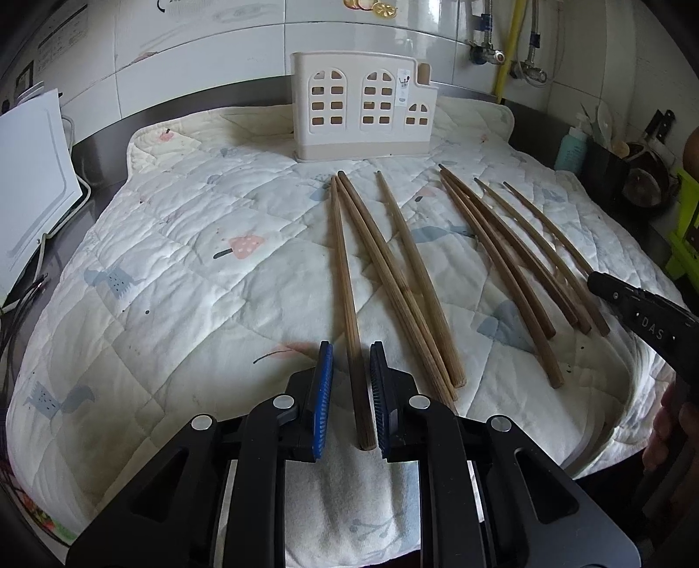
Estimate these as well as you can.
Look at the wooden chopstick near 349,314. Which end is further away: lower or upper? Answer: Upper.
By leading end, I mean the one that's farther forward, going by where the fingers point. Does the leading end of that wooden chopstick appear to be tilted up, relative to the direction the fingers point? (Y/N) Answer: Y
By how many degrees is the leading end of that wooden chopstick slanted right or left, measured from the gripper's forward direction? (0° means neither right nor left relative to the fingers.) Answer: 7 degrees left.
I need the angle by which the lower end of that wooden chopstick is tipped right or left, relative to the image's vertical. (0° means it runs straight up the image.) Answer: 7 degrees right.
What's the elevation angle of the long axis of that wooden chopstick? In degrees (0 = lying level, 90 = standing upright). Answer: 0 degrees.
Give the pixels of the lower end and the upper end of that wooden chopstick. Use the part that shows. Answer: 368,450 and 332,176
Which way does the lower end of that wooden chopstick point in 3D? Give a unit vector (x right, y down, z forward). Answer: [0.10, 0.72, -0.69]
